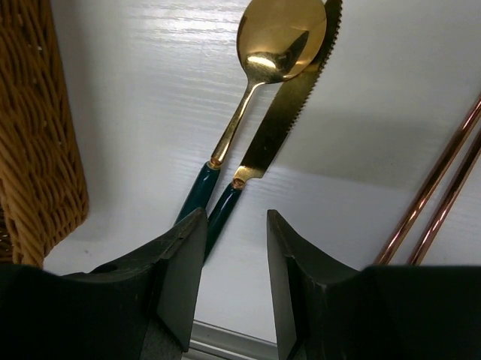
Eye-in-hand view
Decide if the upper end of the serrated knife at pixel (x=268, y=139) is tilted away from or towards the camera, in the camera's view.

Towards.

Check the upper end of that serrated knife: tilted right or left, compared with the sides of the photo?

Right.

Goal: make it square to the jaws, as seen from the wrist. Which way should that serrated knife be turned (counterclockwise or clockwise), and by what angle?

Turn it counterclockwise by 30°.

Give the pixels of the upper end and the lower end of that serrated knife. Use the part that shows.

(x=353, y=7) and (x=194, y=254)

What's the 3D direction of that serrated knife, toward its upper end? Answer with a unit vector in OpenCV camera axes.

(0.47, -0.75, -0.47)

